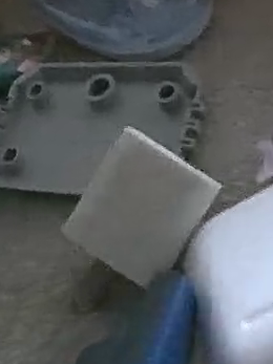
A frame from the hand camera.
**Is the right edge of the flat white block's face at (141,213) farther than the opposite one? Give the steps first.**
Normal (right, down, forward): x=-0.28, y=-0.04, z=-0.96
Result: No

